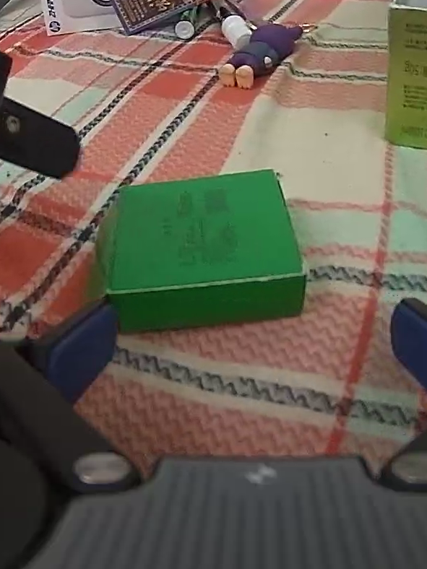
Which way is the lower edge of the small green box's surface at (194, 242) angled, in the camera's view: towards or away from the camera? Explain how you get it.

Normal (right, down, forward): [-0.10, -0.71, -0.70]
Result: Towards

